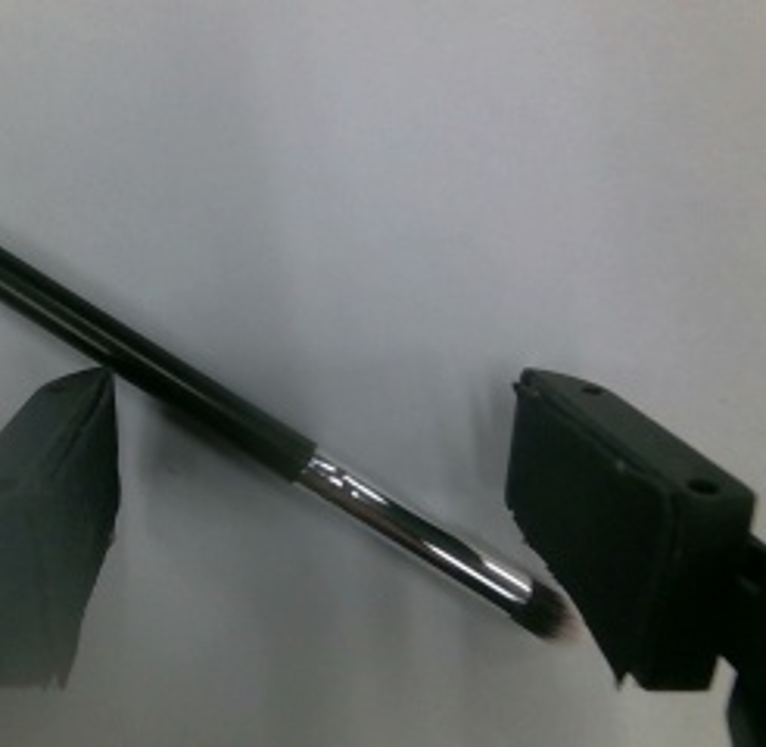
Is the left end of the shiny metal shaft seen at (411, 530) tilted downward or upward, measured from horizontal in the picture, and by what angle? up by 32 degrees
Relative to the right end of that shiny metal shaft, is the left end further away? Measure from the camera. no
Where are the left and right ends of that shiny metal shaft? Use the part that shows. (305, 465) and (528, 601)
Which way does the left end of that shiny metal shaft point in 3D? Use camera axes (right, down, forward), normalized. x=-0.84, y=-0.52, z=-0.14
